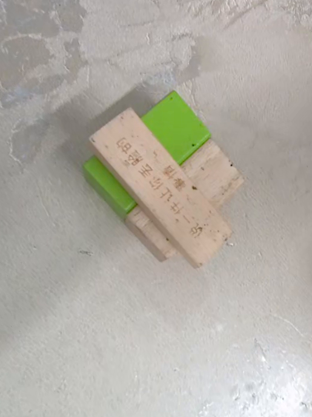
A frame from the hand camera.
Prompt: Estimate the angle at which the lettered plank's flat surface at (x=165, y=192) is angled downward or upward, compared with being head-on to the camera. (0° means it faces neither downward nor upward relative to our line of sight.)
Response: upward by 12 degrees

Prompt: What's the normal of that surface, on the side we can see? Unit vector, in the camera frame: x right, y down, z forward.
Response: x=0.11, y=-0.17, z=-0.98

